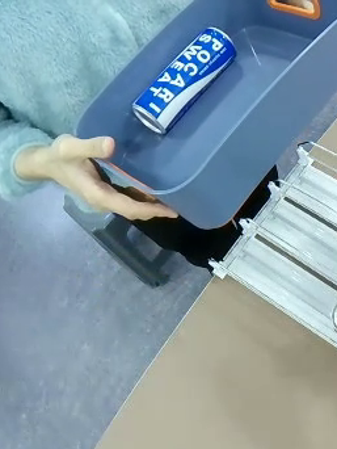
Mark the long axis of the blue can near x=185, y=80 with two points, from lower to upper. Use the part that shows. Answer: x=144, y=124 and x=229, y=37
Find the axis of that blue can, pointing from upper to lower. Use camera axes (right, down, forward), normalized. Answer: x=-0.62, y=0.78, z=-0.11
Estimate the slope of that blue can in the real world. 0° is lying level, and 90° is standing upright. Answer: 3°
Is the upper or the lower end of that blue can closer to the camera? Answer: lower
